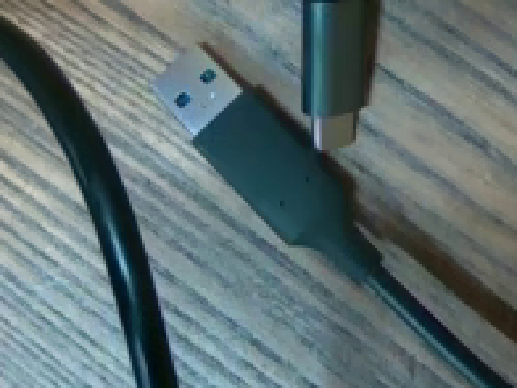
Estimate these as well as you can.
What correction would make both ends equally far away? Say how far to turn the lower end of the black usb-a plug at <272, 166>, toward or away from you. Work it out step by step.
Ends: lower <372, 273>; upper <174, 62>
Axis, upper to lower (right, down, forward): x=0.68, y=0.73, z=-0.05
Result: turn it away from me by 4 degrees
